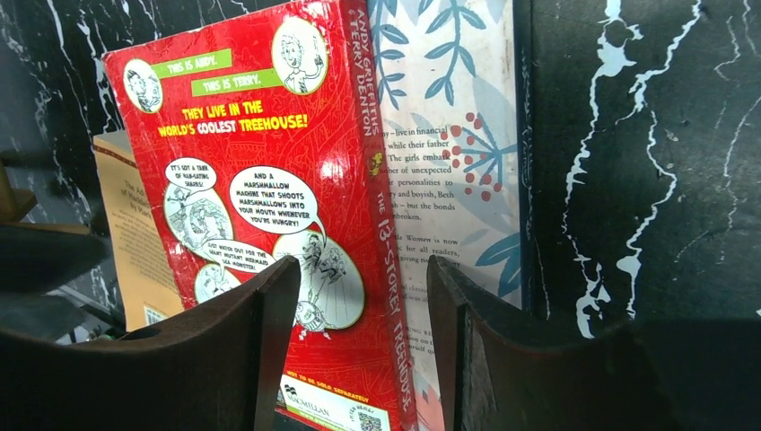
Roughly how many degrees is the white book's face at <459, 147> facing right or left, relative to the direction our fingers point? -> 33° left.
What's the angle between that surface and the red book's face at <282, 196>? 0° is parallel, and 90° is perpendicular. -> 2°.
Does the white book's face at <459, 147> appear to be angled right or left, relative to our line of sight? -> Left.
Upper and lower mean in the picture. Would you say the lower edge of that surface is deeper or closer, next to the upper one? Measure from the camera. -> Deeper.
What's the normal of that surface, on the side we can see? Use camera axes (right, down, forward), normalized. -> x=-0.50, y=0.36, z=-0.79
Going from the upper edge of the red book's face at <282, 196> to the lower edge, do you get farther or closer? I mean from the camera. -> Farther.
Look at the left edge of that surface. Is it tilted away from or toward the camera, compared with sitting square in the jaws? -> Away.
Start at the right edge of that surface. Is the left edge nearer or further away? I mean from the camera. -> Further away.
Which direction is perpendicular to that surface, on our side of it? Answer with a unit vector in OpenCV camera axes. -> x=-0.47, y=0.35, z=-0.81
